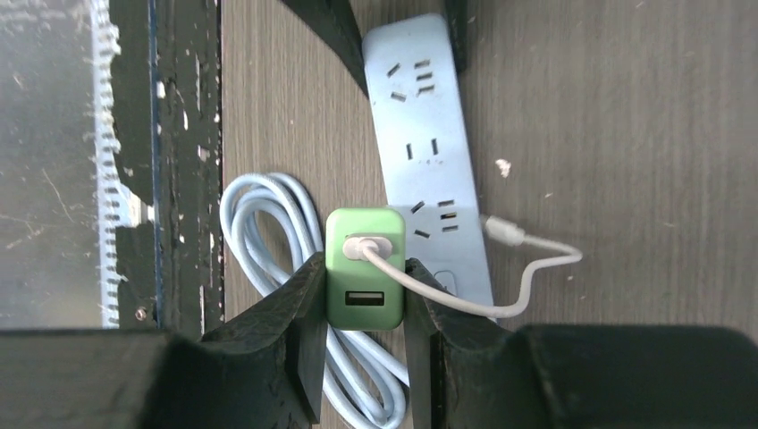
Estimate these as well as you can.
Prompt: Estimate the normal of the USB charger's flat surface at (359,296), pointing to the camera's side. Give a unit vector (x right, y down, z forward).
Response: (-0.02, 0.13, -0.99)

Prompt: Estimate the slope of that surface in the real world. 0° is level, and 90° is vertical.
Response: 19 deg

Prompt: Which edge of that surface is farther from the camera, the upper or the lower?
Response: the lower edge

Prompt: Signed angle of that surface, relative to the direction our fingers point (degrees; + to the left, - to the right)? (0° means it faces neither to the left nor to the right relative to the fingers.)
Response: 3

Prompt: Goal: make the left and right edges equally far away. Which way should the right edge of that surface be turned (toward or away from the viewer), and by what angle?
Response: turn it away from the viewer by 4 deg

